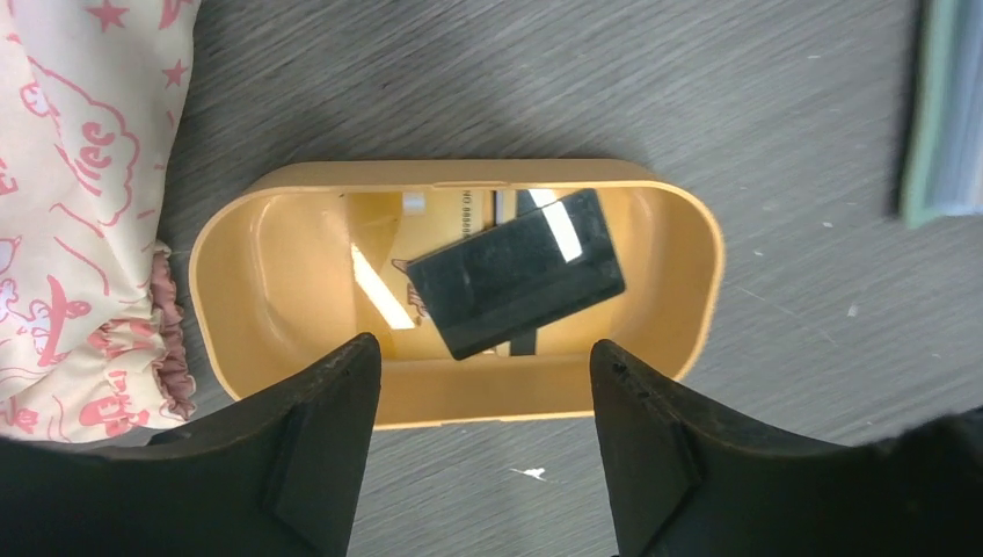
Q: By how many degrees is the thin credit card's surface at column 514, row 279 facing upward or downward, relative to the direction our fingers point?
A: 24° up.
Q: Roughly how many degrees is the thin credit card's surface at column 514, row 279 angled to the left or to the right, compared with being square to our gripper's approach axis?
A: 6° right.
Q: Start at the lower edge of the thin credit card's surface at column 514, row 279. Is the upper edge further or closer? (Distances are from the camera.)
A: Closer.
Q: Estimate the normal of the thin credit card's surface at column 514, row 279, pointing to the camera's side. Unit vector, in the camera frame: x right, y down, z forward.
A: (0.10, 0.43, -0.90)
